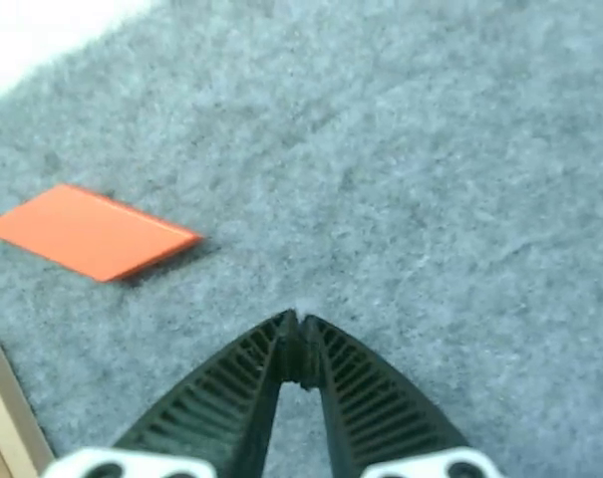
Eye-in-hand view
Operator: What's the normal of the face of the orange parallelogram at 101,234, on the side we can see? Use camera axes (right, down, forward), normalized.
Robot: (-0.20, 0.00, -0.98)
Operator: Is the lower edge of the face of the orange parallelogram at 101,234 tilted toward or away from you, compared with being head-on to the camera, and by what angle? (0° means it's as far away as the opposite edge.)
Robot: 0 degrees
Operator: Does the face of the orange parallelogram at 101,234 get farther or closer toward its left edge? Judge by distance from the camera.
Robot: farther
